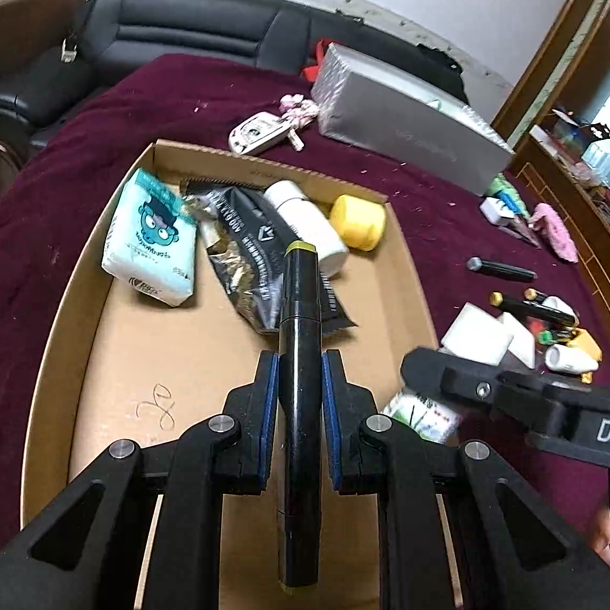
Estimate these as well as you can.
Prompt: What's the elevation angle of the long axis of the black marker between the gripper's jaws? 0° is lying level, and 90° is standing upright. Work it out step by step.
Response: Ends: upper 301,240; lower 298,589
Axis, lower to upper (right, down, forward): (0.00, -0.90, 0.44)
Up: (0.37, -0.51, -0.78)
Result: 6°

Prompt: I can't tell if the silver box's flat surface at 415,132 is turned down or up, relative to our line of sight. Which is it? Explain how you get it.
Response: Normal (right, down, forward): (0.02, 0.86, -0.52)
Result: down

